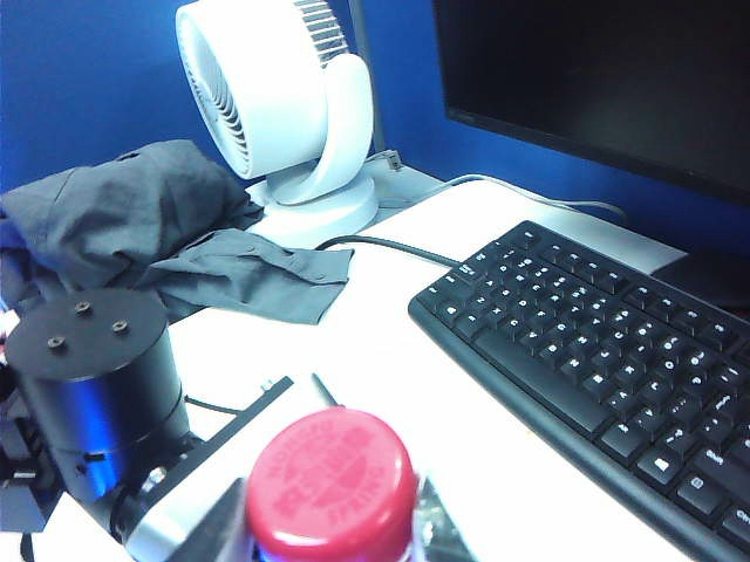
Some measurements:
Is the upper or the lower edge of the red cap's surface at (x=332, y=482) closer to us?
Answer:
lower
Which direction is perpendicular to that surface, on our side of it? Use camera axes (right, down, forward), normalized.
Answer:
(-0.04, -0.83, -0.56)
